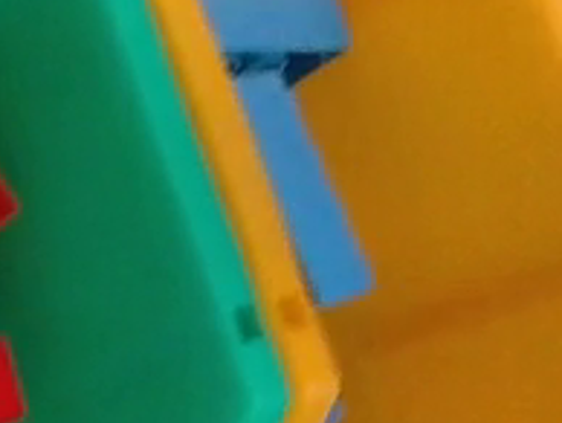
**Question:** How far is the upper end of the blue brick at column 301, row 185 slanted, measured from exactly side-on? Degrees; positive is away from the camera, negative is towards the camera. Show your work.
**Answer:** Ends: upper column 254, row 70; lower column 347, row 301
Axis, lower to upper (right, down, forward): [-0.36, -0.92, 0.15]
Result: 9

